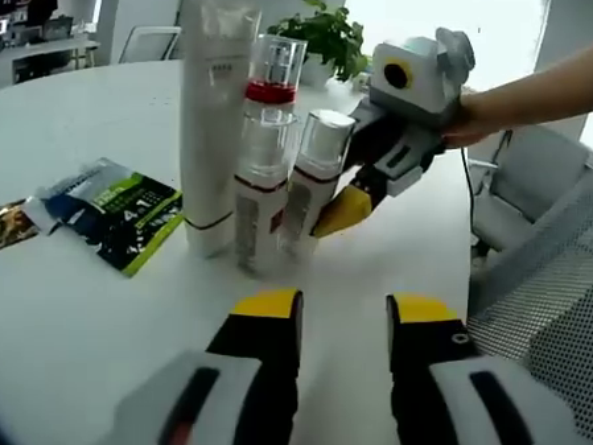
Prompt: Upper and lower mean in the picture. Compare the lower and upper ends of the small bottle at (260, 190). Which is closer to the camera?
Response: Upper.

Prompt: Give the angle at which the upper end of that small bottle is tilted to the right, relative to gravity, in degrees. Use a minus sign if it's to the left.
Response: -1

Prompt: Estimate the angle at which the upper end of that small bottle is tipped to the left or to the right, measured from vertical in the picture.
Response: 6° right.

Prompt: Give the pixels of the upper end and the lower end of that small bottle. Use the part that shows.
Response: (271, 108) and (254, 272)

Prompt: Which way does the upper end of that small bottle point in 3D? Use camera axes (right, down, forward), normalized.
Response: [0.14, -0.83, -0.54]

